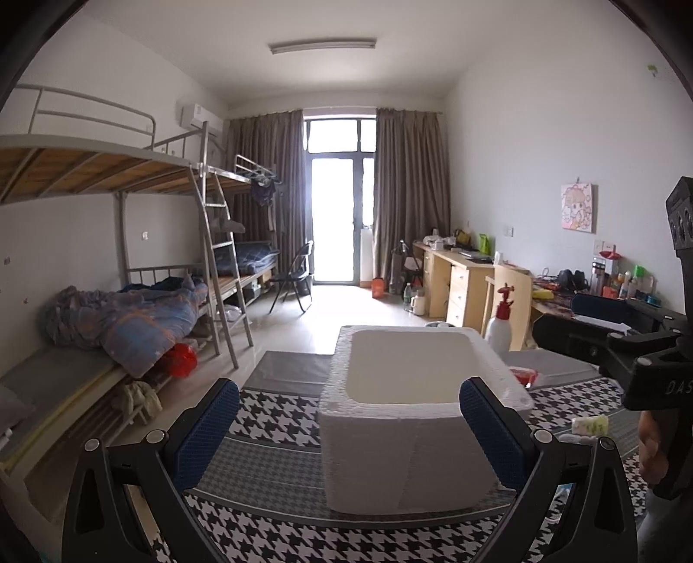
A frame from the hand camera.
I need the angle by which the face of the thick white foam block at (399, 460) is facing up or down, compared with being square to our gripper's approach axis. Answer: 2 degrees down.
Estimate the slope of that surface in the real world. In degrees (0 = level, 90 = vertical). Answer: 90 degrees.
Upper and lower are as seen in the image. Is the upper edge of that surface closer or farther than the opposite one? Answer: Closer.
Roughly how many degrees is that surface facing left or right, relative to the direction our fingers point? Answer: 4 degrees left.
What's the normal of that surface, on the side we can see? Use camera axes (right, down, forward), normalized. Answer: [-0.07, 0.23, -0.97]
